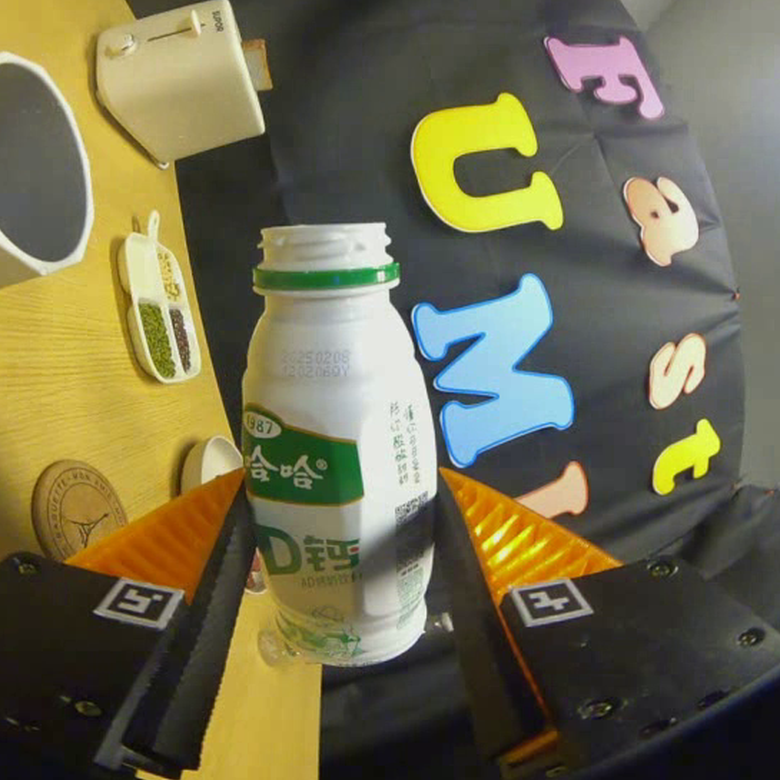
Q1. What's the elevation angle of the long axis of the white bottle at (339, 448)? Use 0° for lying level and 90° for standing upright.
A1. 14 degrees.

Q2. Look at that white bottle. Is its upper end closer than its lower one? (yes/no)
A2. Yes.

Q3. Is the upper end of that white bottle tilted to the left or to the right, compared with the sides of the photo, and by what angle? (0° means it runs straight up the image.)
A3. Left by 4 degrees.

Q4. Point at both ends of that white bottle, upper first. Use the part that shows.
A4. (327, 224) and (355, 665)

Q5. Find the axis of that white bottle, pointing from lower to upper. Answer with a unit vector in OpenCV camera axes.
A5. [-0.03, -0.97, -0.23]

